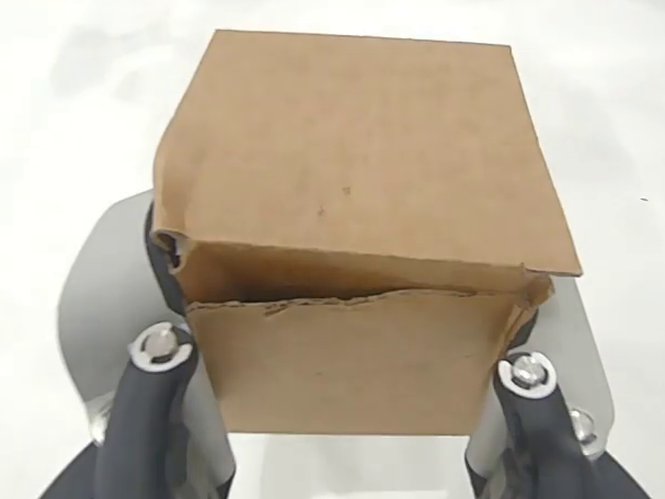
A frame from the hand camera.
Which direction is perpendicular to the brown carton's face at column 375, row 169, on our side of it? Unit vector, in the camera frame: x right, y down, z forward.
[0.01, -0.65, -0.76]

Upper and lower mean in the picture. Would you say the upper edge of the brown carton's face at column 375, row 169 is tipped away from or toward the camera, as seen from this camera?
away from the camera

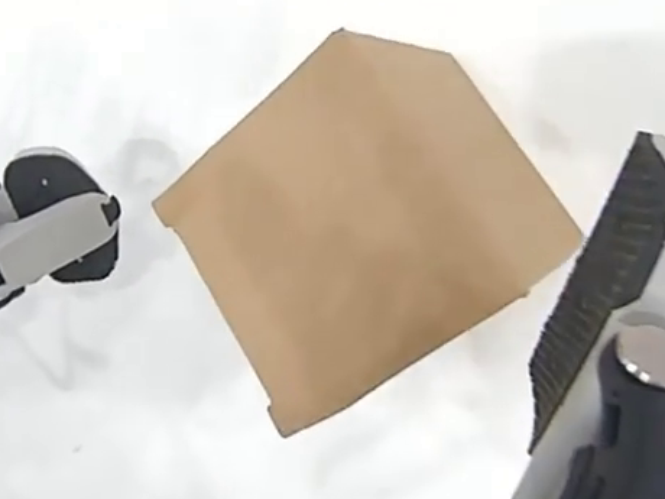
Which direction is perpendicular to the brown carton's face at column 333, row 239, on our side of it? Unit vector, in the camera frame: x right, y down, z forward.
[-0.51, 0.11, -0.85]

